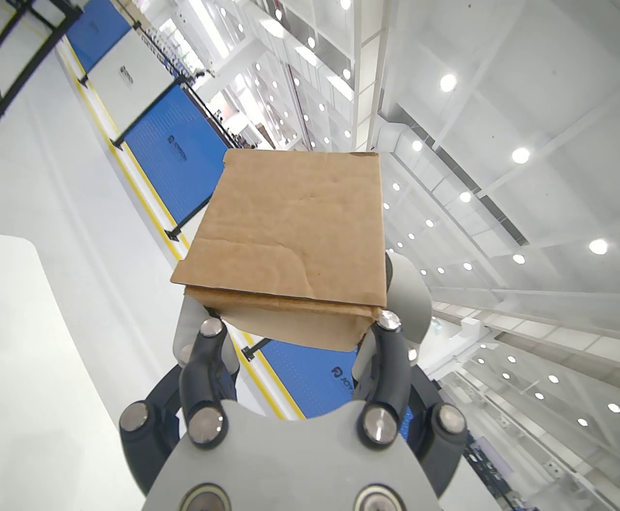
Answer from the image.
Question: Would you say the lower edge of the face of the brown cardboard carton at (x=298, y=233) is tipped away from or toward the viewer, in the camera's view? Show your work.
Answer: Normal (right, down, forward): x=-0.02, y=-0.45, z=-0.89
Result: Toward the viewer.

